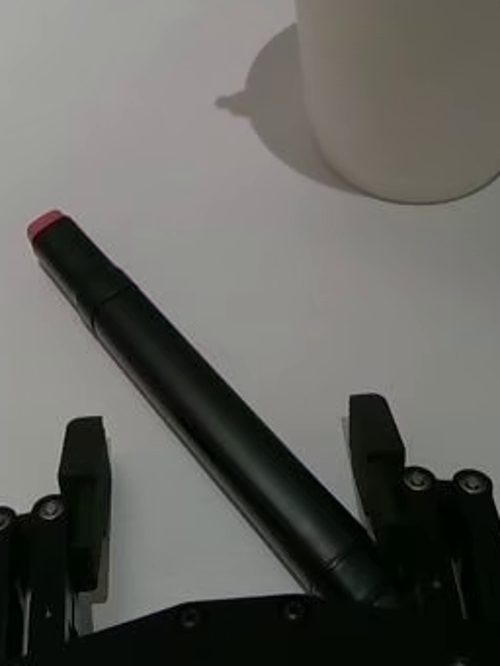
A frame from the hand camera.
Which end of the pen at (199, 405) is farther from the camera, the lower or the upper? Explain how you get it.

Ends: upper (38, 217); lower (382, 618)
Axis, lower to upper (right, down, forward): (-0.63, -0.62, 0.46)
Result: Upper

